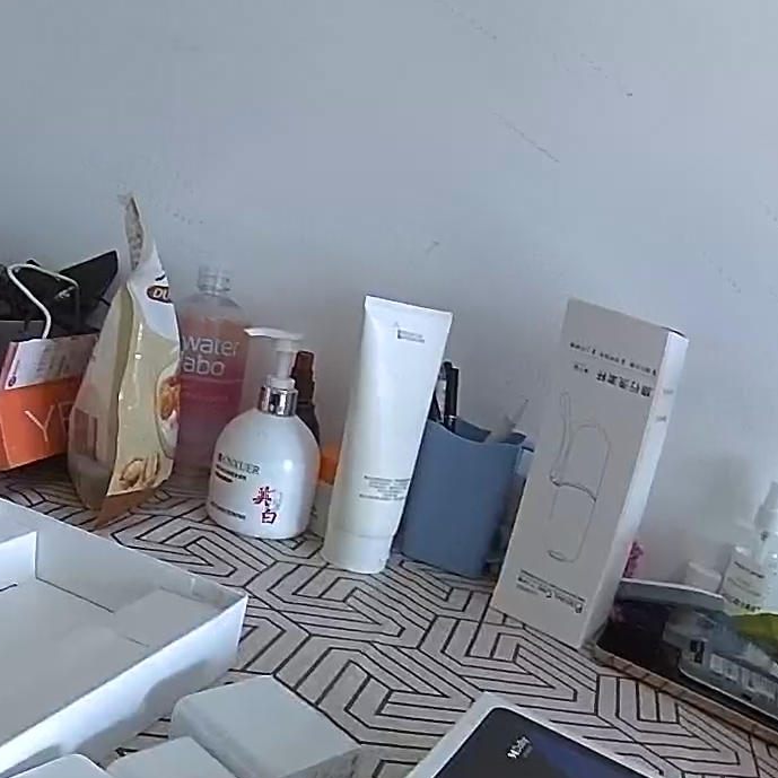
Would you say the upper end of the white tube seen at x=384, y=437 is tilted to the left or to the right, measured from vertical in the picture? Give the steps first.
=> Ends: upper x=413, y=304; lower x=351, y=570
Result: right
